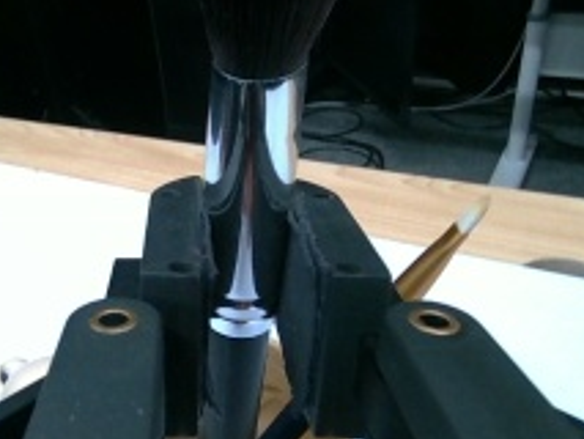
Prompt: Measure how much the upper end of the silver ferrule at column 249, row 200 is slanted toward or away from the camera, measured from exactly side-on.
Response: 25 degrees toward the camera

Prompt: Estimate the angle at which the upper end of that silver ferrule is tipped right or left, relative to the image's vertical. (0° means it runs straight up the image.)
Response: 2 degrees right

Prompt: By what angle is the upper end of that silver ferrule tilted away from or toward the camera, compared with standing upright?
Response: 9 degrees away from the camera

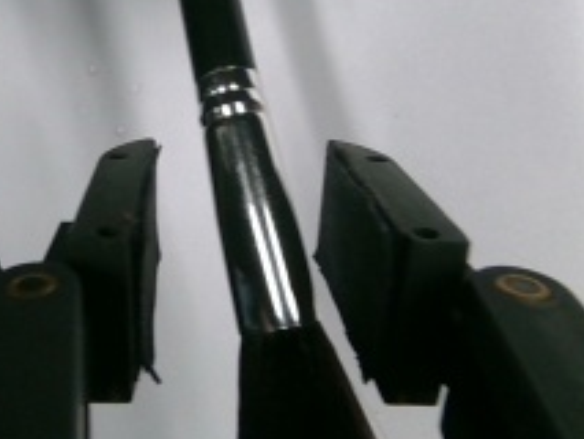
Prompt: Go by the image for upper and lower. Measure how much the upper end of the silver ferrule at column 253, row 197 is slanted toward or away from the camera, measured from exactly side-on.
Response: 10 degrees away from the camera

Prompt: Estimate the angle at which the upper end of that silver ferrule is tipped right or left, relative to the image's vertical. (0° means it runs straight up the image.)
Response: 14 degrees left

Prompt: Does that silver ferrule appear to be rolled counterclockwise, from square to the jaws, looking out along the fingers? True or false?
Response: true

